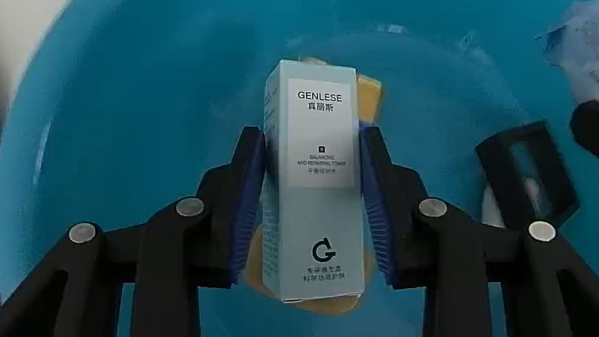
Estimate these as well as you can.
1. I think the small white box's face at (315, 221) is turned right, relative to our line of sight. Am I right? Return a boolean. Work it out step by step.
Normal (right, down, forward): [0.29, -0.01, -0.96]
Result: true
